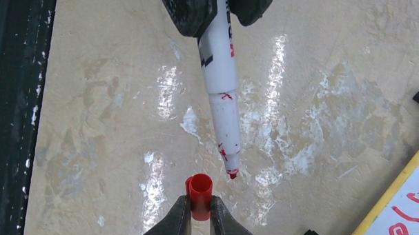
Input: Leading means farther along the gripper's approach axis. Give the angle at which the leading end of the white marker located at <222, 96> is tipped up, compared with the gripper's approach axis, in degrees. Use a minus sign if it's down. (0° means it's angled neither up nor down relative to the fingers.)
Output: 72
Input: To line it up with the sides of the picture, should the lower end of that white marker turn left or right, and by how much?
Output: turn it left by 7°
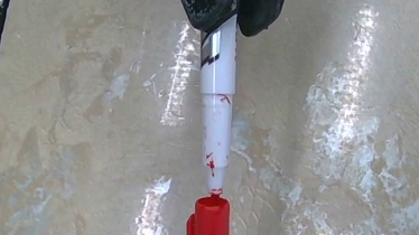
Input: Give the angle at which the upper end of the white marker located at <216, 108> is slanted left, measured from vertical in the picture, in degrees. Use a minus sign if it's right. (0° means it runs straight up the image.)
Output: -1
